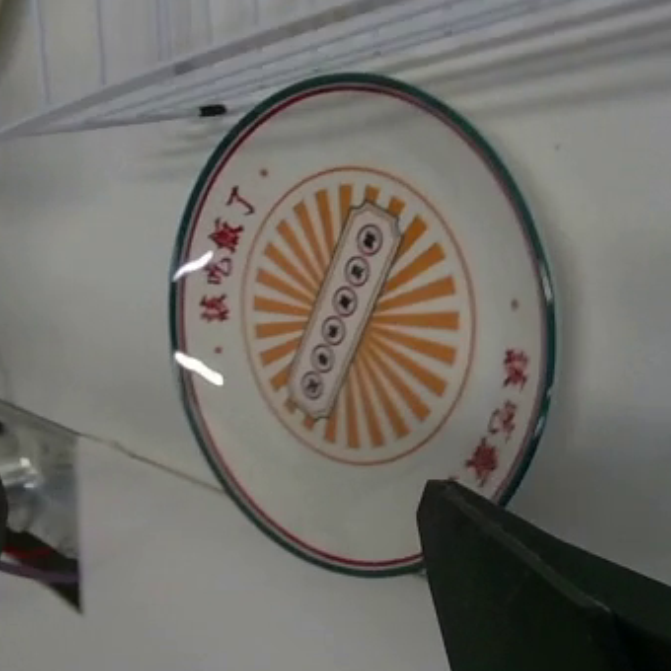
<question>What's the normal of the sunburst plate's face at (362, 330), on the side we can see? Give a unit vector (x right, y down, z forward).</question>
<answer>x=-0.64, y=0.09, z=-0.76</answer>
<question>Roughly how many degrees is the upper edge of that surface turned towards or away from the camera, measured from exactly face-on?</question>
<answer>Towards the camera by 6 deg</answer>
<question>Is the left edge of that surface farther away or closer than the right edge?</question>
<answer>Farther away</answer>
